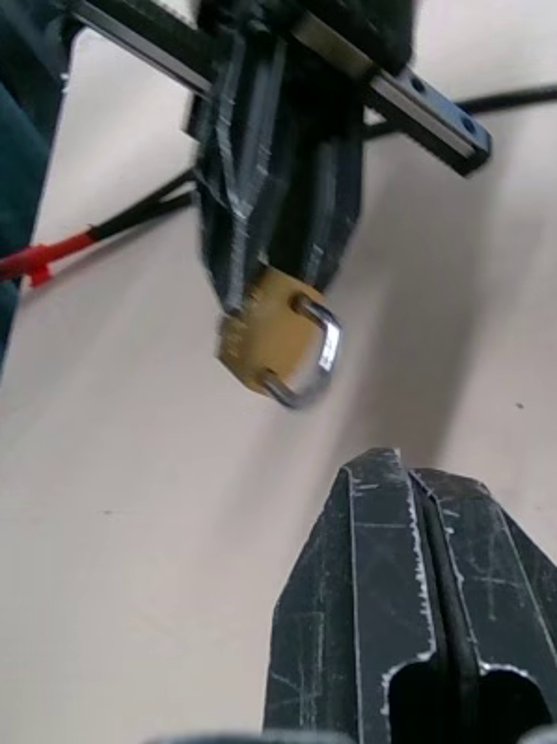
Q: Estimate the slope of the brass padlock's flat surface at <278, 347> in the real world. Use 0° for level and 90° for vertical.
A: 44 degrees.
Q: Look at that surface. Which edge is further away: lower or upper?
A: Upper.
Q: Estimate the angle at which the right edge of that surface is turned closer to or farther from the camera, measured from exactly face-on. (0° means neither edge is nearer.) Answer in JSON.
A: {"direction": "farther", "degrees": 4}
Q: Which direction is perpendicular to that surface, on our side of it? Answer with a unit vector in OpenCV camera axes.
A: [0.06, -0.22, -0.97]
